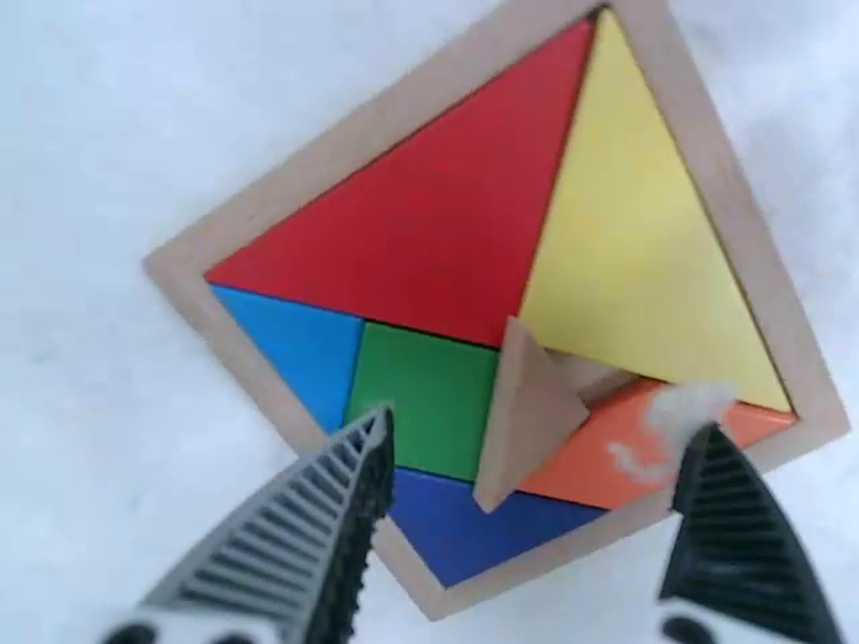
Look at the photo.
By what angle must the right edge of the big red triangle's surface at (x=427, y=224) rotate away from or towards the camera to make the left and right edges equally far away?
turn it away from the camera by 1°
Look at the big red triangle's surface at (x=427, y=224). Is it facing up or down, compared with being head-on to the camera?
down
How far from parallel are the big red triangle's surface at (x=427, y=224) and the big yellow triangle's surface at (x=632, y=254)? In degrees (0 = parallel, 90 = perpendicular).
3°
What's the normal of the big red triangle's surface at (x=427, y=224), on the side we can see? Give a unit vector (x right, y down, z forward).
(-0.02, 0.32, -0.95)
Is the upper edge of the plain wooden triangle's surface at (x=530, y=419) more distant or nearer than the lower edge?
nearer
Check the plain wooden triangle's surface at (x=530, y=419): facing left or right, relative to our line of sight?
right
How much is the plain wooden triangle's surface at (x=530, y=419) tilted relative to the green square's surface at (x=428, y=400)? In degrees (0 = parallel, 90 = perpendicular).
17°
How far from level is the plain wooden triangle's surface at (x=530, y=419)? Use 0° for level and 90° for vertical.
16°
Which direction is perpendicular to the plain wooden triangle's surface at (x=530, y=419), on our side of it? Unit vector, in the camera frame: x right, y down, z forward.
(0.26, 0.29, -0.92)
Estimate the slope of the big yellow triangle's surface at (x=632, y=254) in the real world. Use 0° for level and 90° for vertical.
3°
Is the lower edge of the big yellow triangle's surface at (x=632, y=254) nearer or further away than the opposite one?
further away
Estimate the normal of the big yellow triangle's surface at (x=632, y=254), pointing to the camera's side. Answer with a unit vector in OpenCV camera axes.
(0.03, 0.32, -0.95)
